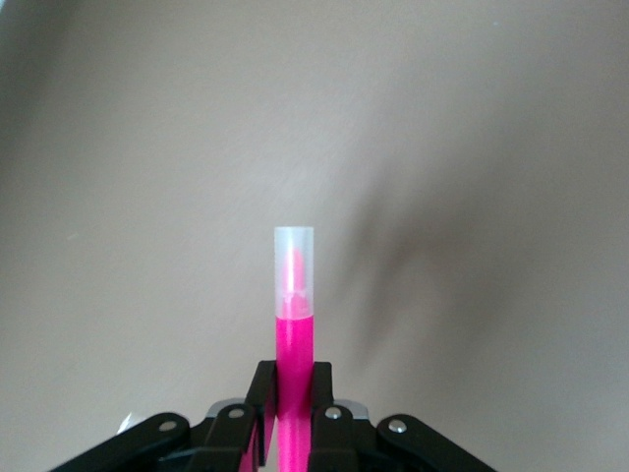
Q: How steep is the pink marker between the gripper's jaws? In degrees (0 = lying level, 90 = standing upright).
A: 8 degrees
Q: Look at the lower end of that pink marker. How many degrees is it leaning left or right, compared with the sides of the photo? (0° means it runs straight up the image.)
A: 0 degrees
